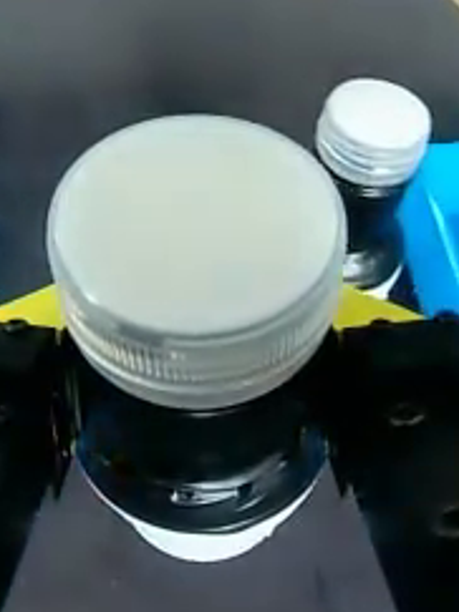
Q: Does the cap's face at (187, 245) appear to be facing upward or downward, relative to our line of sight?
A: Up.
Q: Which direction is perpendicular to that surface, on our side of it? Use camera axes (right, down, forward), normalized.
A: [0.03, -0.37, -0.93]
